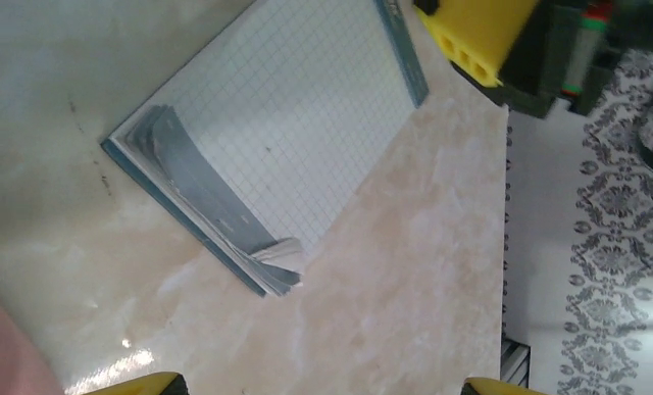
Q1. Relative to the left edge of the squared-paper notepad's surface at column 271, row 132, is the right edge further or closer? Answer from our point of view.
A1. Further

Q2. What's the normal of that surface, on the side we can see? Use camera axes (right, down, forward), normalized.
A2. (0.69, 0.10, -0.72)

